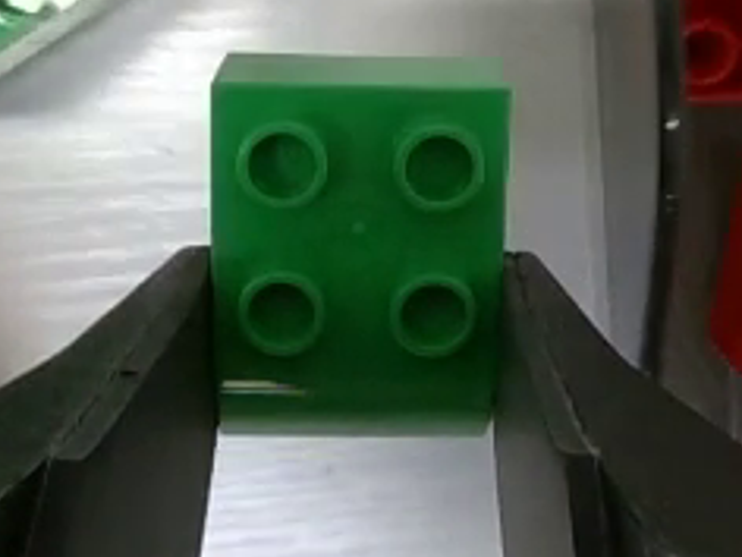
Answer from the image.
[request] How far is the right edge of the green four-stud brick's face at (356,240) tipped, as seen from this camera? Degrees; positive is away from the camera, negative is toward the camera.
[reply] 1
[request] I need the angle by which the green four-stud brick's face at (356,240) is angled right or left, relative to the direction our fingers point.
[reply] Right by 4°.
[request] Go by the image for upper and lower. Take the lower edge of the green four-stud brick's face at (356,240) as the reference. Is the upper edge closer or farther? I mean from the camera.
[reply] Closer.
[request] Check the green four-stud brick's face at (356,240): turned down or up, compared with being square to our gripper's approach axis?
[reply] Up.
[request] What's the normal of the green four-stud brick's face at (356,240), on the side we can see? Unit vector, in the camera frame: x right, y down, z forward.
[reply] (0.02, 0.33, -0.94)
